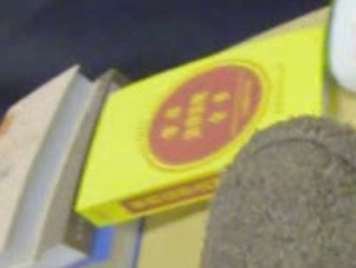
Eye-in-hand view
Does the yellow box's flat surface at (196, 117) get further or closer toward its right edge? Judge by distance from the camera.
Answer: closer
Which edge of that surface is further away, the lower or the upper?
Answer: upper
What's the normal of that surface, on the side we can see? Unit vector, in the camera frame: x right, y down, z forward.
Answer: x=-0.53, y=-0.58, z=-0.62
